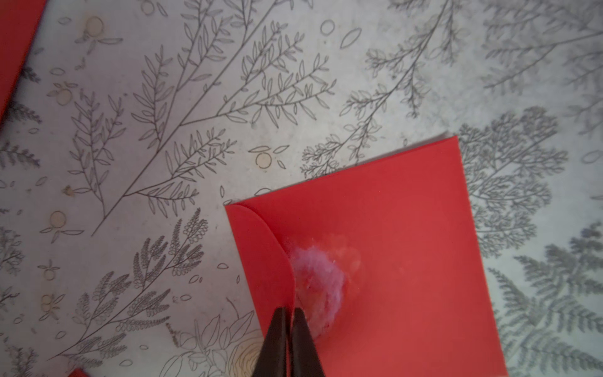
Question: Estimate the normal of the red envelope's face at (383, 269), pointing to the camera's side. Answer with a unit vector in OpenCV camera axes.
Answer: [0.00, 0.07, -1.00]

